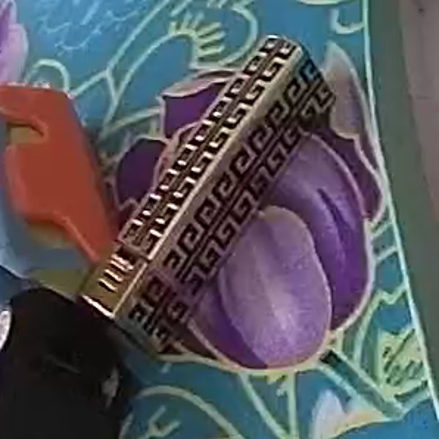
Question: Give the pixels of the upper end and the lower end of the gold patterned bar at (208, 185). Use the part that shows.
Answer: (302, 46) and (122, 330)

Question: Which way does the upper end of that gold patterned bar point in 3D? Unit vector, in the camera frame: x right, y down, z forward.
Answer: [0.55, -0.82, 0.18]

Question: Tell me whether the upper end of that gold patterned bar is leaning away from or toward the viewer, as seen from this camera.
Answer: away

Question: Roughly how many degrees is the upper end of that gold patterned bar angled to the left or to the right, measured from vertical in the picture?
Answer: right by 32°

